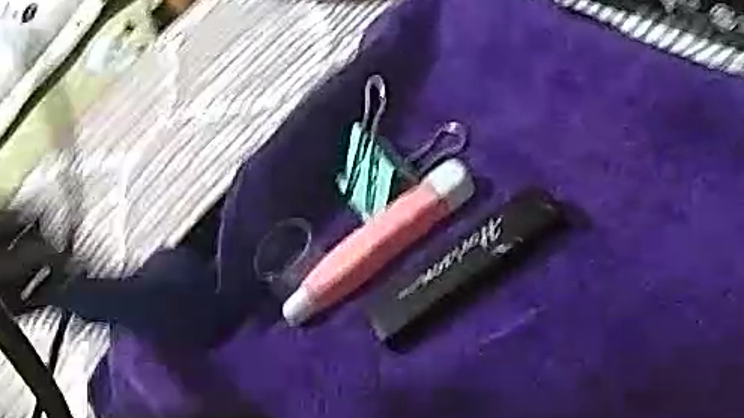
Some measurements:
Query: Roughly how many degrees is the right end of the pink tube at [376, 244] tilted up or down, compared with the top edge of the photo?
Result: up by 38°
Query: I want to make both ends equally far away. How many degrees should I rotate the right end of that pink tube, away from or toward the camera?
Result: turn it away from the camera by 1°
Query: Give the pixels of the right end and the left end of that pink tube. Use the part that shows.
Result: [470, 172] and [285, 318]
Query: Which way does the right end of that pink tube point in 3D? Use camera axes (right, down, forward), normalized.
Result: [0.82, -0.58, 0.01]
